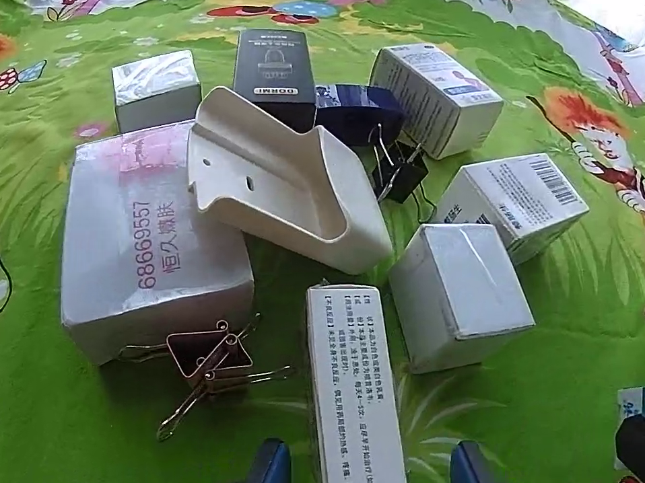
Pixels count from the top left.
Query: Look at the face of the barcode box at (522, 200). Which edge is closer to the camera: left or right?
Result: Left
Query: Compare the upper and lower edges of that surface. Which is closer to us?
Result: Lower
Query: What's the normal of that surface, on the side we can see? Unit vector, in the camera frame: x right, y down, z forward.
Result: x=0.20, y=-0.57, z=-0.80
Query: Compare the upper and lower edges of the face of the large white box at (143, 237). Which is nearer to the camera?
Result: Lower
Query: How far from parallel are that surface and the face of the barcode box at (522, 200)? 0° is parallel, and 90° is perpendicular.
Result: 3°
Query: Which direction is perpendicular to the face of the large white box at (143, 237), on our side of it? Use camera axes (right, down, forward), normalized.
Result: x=0.15, y=-0.56, z=-0.82
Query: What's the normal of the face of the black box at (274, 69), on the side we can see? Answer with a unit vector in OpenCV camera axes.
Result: x=0.15, y=-0.59, z=-0.79
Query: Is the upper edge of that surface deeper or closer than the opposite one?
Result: Deeper
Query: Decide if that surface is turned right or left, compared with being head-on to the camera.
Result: Right
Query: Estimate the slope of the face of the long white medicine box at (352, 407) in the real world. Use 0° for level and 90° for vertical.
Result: 1°
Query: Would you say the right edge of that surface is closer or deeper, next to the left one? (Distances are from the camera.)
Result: Deeper
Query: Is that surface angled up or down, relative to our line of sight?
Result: Up
